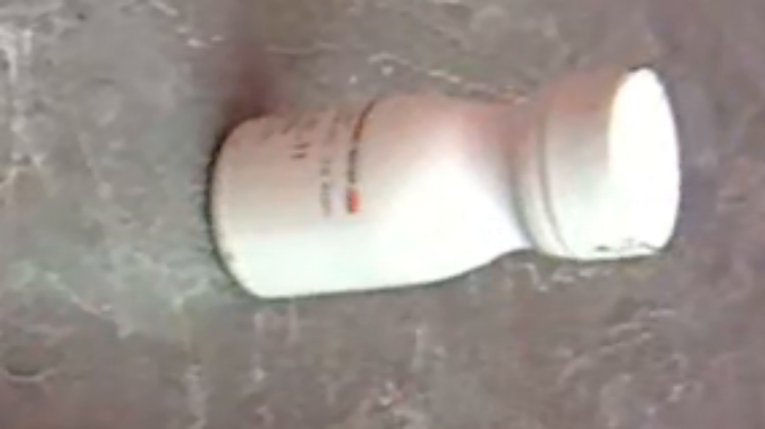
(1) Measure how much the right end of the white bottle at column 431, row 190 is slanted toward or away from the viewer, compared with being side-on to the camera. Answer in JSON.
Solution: {"direction": "toward", "degrees": 20}
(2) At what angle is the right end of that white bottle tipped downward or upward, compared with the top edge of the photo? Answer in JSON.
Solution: {"direction": "up", "degrees": 8}
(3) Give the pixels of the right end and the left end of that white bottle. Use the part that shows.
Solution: column 678, row 156 and column 211, row 221
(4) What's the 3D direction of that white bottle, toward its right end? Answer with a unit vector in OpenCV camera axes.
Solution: (0.93, -0.11, -0.36)
